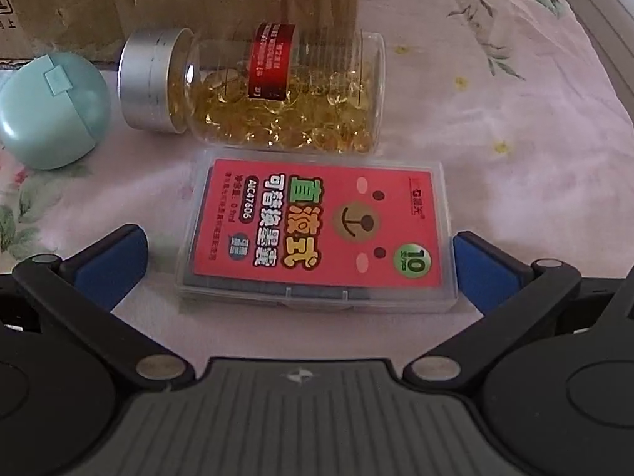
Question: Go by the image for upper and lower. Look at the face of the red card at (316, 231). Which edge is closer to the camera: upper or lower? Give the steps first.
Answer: Normal (right, down, forward): [0.06, -0.42, -0.90]
Result: lower

